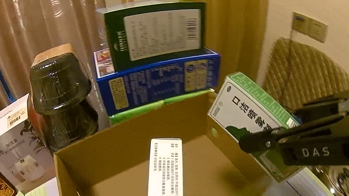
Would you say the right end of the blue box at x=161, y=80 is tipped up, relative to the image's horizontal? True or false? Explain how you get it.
Ends: right x=222, y=68; left x=102, y=99
Result: true
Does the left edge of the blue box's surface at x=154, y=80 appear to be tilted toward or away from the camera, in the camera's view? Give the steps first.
Normal (right, down, forward): [0.39, 0.48, -0.78]
Result: toward the camera
